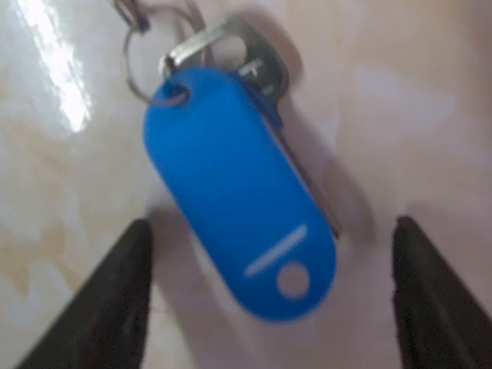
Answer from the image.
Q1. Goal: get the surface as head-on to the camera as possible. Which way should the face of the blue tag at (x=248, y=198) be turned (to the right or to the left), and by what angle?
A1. Turn it 2 degrees to the right.

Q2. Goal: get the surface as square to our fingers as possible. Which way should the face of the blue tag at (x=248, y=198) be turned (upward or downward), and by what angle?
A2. Turn it 23 degrees downward.

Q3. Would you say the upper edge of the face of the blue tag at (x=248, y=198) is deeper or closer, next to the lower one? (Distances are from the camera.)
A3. Closer.

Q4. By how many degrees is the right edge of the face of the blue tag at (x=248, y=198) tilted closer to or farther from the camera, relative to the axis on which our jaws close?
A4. 1 degree farther from the camera.

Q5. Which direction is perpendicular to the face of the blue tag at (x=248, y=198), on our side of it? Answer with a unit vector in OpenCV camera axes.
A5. [-0.03, 0.44, -0.90]

